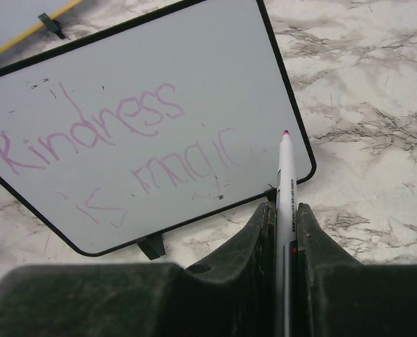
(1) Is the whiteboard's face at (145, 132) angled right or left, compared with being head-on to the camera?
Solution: left
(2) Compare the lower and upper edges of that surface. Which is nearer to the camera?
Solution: upper
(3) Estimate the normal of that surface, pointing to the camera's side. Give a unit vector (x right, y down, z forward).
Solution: x=-0.08, y=0.52, z=-0.85
